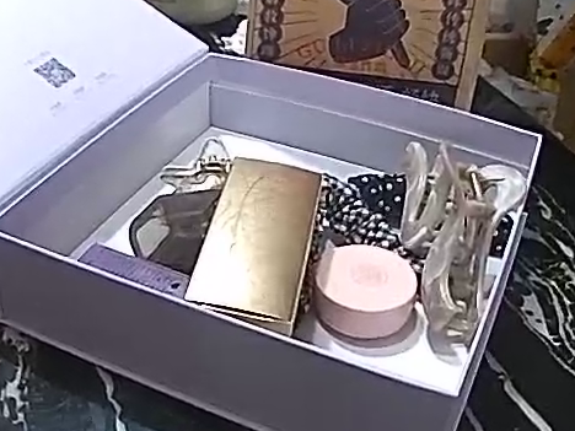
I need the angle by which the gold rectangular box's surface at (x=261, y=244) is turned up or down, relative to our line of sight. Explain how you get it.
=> Normal (right, down, forward): (0.15, -0.74, -0.65)
Result: up by 46 deg
